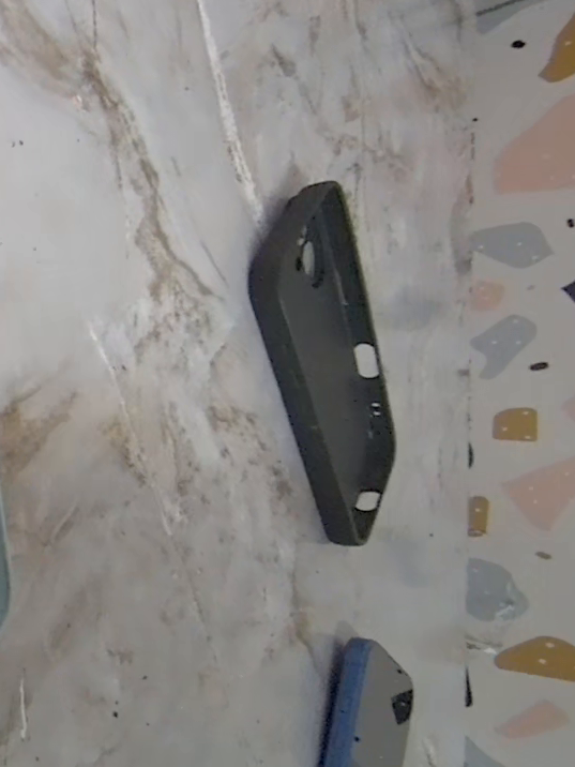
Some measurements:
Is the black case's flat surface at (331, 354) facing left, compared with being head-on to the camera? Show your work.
Normal (right, down, forward): [0.95, -0.02, -0.33]
Result: no
